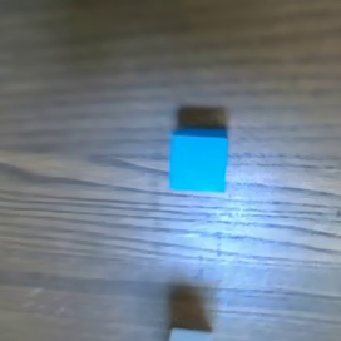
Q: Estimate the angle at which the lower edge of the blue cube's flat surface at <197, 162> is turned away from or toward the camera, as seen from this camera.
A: Away by 10°
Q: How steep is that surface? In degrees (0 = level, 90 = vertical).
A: 1°
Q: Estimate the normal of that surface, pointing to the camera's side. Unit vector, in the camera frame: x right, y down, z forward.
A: x=-0.13, y=0.19, z=-0.97
